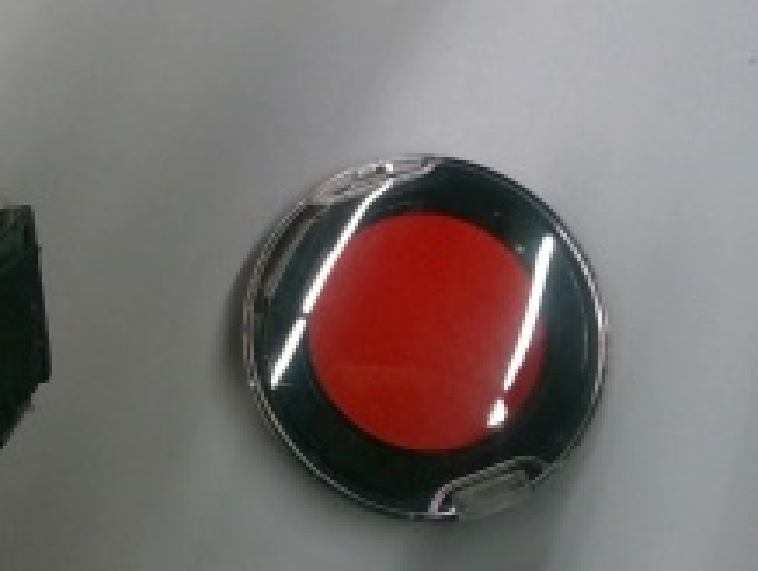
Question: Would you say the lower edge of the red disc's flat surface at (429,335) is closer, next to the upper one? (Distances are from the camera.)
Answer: Yep.

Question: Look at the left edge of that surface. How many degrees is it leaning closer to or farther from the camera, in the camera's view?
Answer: 7 degrees closer to the camera.

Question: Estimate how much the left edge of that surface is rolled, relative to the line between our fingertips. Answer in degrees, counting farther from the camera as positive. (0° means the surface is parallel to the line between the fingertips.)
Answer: -1

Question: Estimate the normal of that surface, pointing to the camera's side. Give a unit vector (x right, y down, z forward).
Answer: (0.07, -0.23, -0.97)

